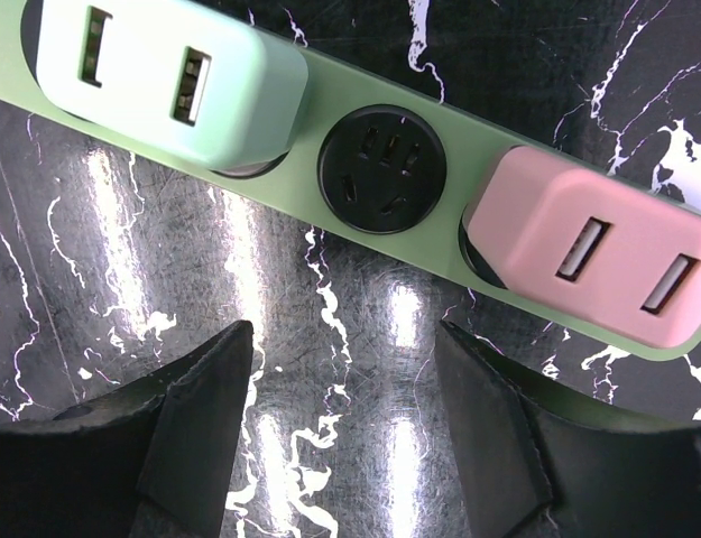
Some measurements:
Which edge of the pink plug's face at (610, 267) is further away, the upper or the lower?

lower

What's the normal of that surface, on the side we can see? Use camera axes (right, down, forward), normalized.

x=-0.08, y=0.36, z=-0.93

